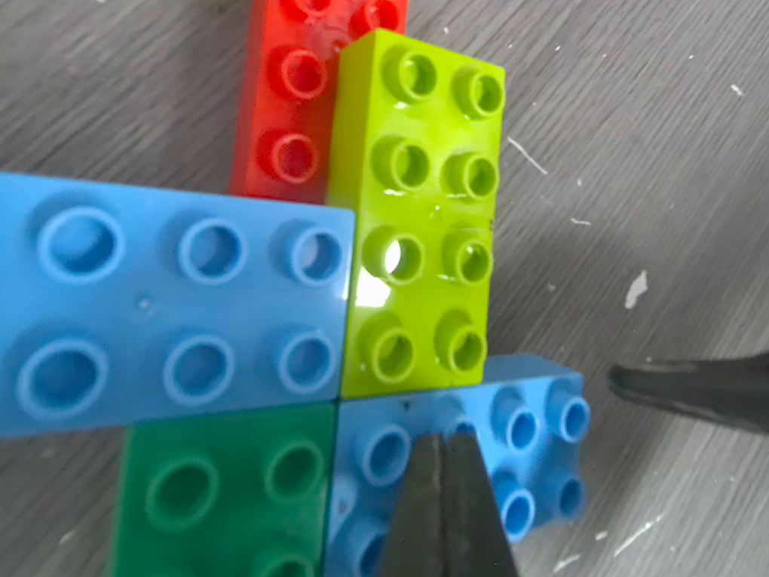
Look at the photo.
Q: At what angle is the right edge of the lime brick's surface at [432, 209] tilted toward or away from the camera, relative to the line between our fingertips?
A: 30 deg away
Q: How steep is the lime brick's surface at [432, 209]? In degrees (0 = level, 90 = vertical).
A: 8 deg
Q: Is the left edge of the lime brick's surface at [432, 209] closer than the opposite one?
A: yes
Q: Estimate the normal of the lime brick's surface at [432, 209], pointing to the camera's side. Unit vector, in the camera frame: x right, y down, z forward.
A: x=0.41, y=0.12, z=-0.90
